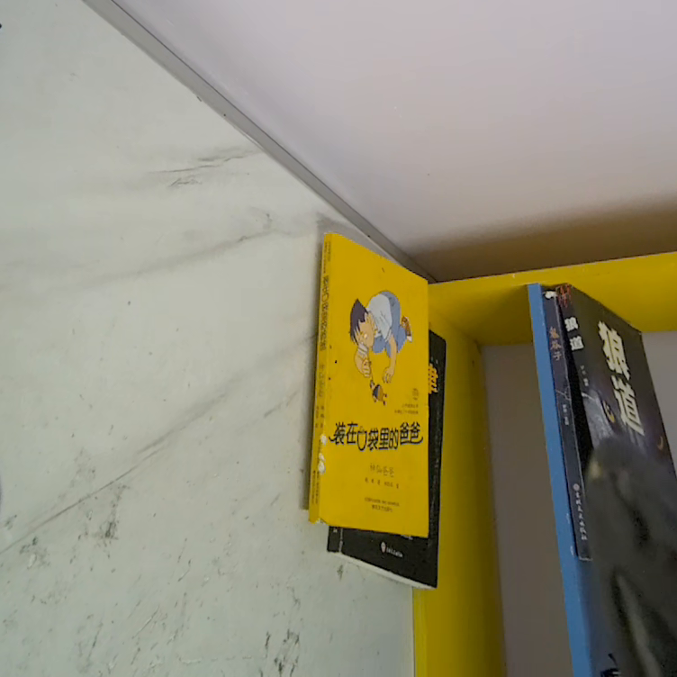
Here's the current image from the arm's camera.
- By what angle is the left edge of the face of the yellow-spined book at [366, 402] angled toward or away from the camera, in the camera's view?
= 51° toward the camera
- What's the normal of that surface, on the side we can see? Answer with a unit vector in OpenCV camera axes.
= (0.75, -0.11, -0.65)
